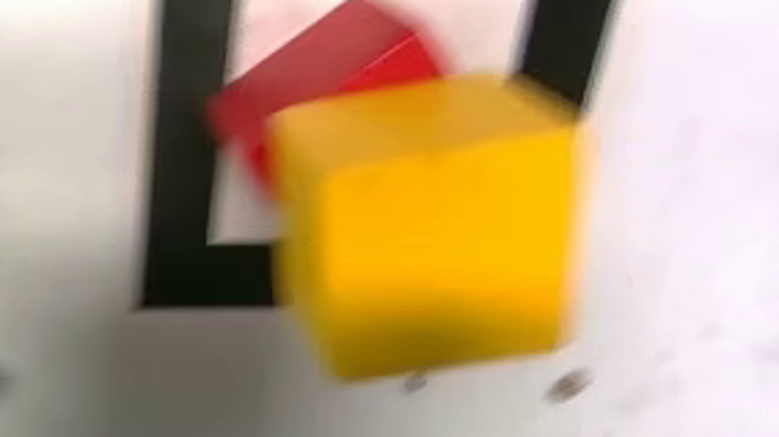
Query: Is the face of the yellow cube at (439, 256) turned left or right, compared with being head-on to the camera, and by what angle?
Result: Right by 22°
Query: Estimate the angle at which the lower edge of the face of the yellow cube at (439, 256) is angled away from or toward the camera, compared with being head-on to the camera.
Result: Away from the camera by 23°
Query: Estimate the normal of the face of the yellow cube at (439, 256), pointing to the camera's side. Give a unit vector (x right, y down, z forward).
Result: [0.32, 0.33, -0.89]
